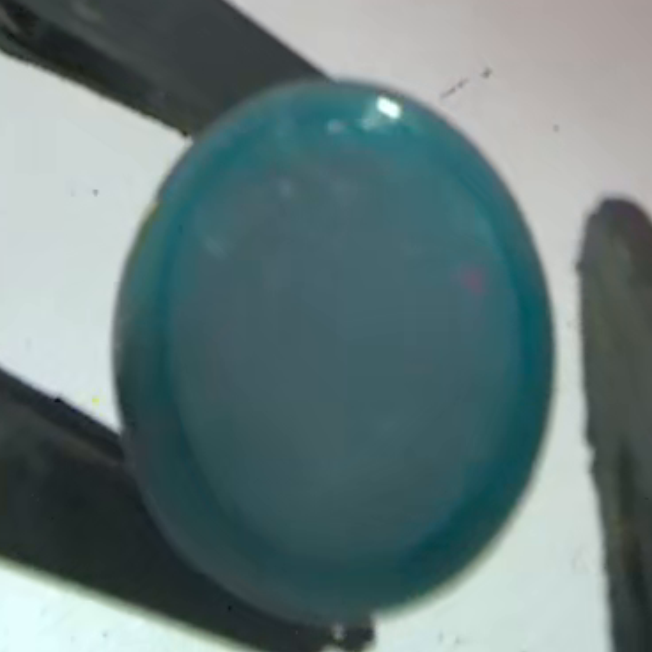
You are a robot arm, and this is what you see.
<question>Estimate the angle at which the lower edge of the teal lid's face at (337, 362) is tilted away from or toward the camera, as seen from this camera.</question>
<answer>2° toward</answer>
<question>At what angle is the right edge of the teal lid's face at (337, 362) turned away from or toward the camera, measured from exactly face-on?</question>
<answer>0°</answer>
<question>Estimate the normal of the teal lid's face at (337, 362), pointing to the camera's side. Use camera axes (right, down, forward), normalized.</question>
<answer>x=-0.01, y=-0.05, z=-1.00</answer>
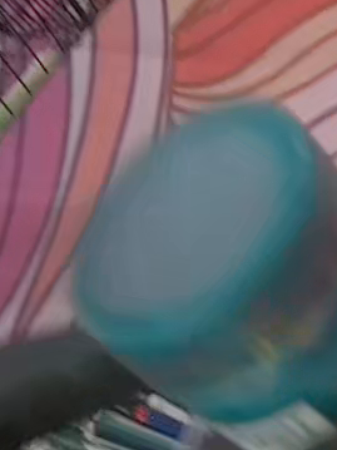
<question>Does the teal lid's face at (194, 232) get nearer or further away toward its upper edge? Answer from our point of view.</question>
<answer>further away</answer>
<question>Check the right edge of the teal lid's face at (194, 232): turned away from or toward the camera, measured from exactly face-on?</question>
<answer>toward</answer>
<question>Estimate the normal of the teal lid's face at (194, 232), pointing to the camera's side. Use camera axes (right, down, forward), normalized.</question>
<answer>x=-0.64, y=-0.56, z=-0.53</answer>
